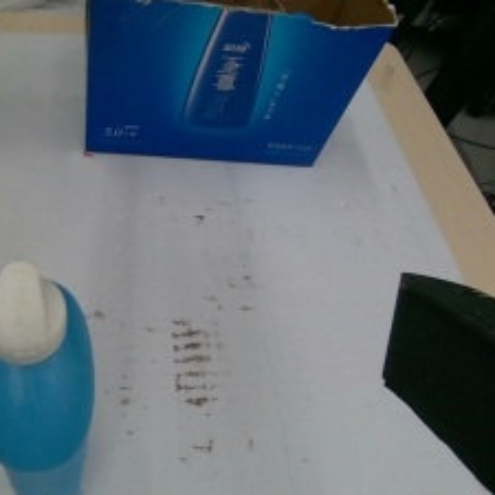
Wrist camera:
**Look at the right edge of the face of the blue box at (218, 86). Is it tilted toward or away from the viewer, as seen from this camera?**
away from the viewer

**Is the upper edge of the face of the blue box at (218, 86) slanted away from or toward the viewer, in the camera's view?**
toward the viewer

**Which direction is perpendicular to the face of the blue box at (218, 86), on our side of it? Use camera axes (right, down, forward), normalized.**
(0.14, 0.81, -0.57)

